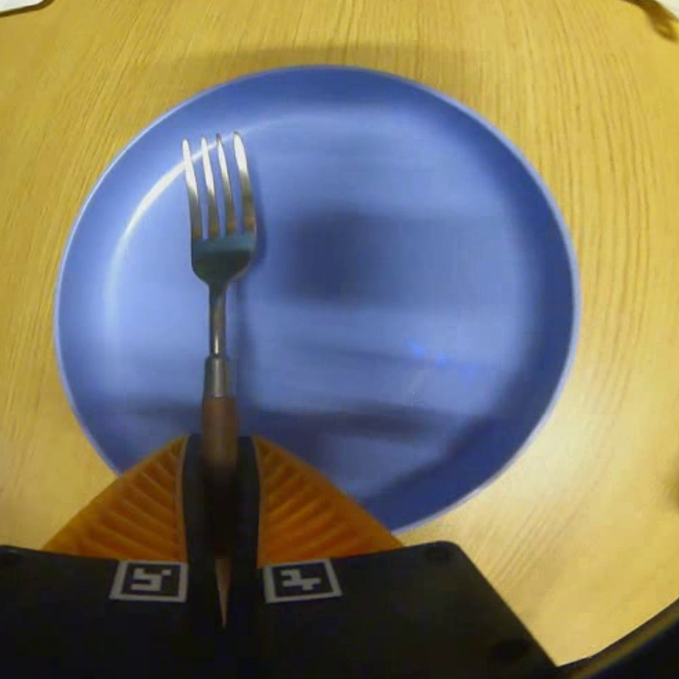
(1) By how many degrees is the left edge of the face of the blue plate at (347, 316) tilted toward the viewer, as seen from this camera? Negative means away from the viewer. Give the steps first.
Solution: Normal (right, down, forward): (-0.11, -0.04, -0.99)
Result: -5
